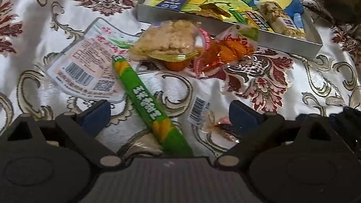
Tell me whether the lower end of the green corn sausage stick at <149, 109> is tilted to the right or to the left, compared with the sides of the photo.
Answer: to the right
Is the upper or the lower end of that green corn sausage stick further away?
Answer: the upper end
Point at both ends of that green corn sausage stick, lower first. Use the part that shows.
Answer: <186, 160> and <115, 55>
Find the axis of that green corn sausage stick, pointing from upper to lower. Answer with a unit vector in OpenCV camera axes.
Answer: (0.57, 0.70, -0.43)
